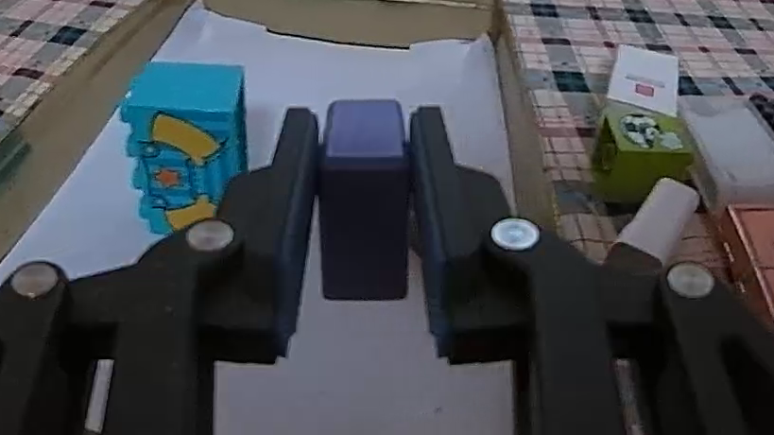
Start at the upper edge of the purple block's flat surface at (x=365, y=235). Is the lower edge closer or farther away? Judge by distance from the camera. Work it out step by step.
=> Normal (right, down, forward): [0.05, 0.67, -0.74]
Result: Farther away.
